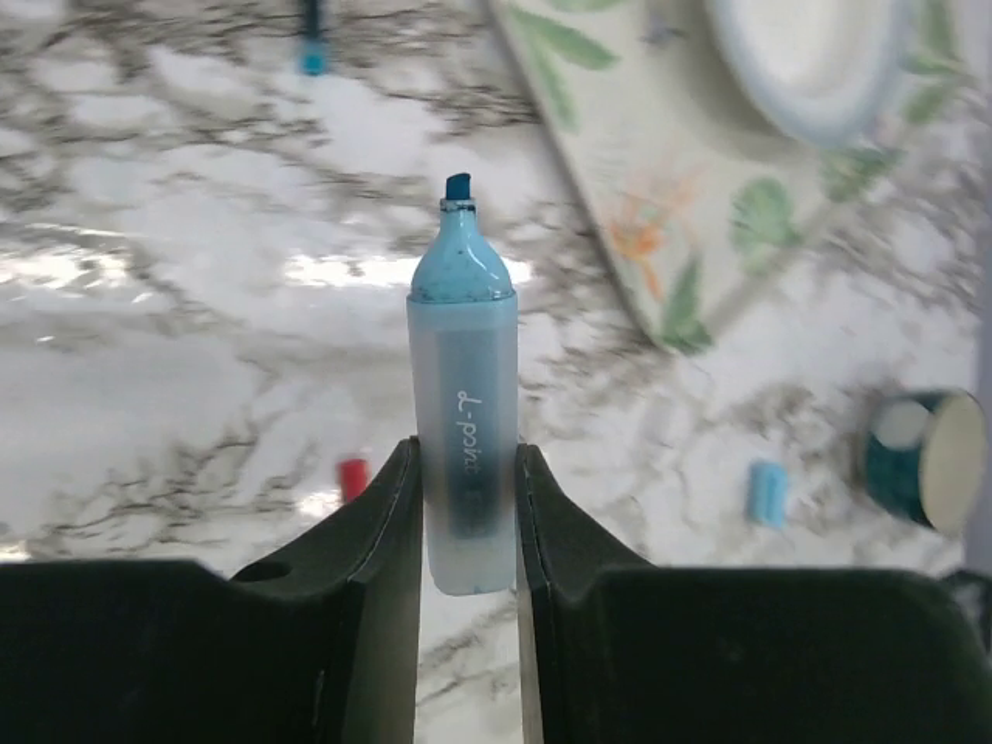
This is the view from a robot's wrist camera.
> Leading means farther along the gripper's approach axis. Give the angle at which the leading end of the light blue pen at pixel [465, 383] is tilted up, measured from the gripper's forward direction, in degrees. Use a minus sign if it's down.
58
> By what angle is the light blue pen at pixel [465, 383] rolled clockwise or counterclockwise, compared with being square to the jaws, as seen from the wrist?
1 degree counterclockwise.
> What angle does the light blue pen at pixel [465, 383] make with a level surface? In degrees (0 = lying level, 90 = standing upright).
10 degrees.
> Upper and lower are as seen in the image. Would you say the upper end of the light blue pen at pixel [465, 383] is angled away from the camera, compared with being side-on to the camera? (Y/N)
N
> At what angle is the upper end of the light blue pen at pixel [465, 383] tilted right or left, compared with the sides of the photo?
2 degrees left.
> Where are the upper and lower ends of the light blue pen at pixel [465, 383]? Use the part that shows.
[457, 174] and [473, 593]
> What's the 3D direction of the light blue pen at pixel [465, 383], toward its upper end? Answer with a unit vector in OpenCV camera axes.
[-0.02, -0.95, -0.30]
